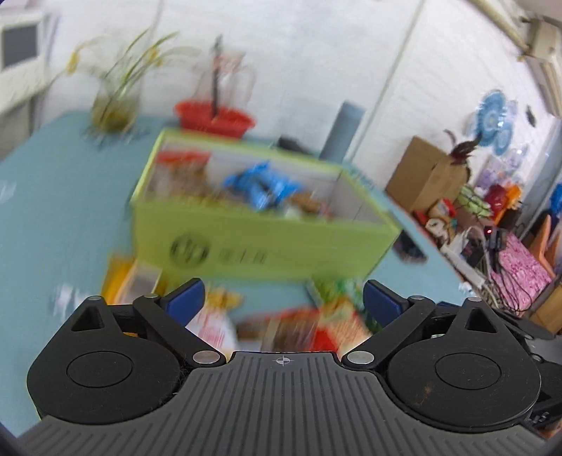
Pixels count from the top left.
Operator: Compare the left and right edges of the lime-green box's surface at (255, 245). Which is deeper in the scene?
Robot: right
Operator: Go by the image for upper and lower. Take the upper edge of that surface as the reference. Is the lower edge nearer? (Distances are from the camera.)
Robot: no
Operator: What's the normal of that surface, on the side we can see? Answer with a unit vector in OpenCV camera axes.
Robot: (0.25, 0.63, -0.73)
